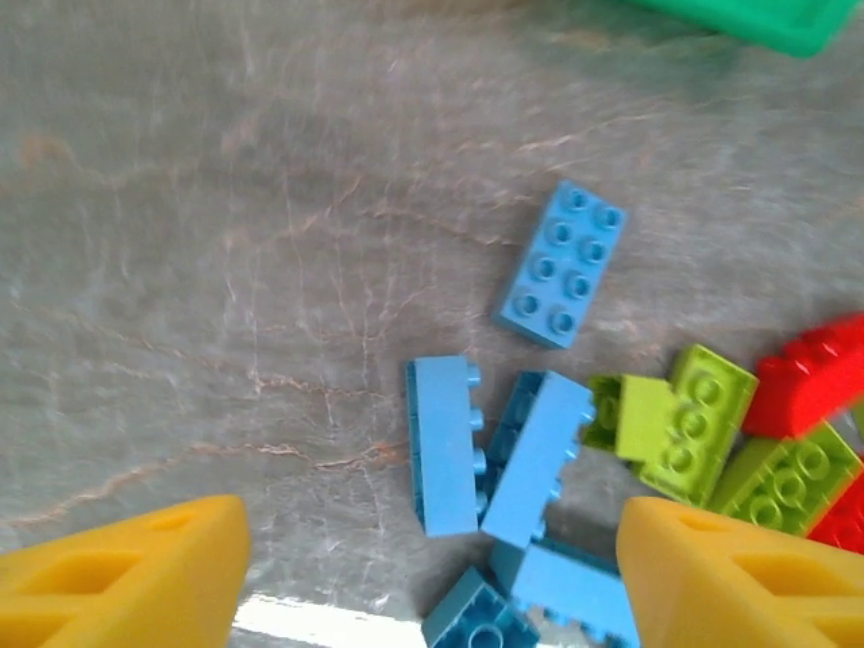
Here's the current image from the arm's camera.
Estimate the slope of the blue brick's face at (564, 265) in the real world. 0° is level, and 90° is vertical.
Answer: 1°
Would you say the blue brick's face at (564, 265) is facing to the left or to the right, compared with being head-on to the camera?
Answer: right
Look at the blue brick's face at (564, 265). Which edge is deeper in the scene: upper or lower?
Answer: upper
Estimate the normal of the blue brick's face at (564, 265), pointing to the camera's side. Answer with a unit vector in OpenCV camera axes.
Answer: (0.17, -0.10, -0.98)
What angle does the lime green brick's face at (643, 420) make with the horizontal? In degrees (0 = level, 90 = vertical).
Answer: 1°
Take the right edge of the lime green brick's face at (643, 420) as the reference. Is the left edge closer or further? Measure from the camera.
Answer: closer
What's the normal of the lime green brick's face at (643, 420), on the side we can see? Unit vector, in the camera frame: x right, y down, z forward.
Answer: (0.18, -0.09, -0.98)
